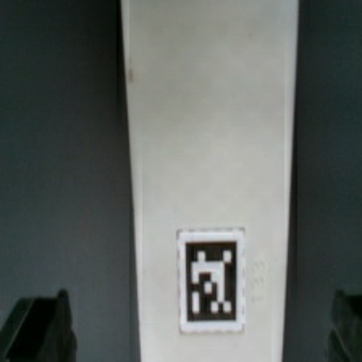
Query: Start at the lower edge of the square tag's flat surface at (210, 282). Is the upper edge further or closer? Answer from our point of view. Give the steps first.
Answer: Normal (right, down, forward): [-0.02, 0.26, -0.97]
Result: closer
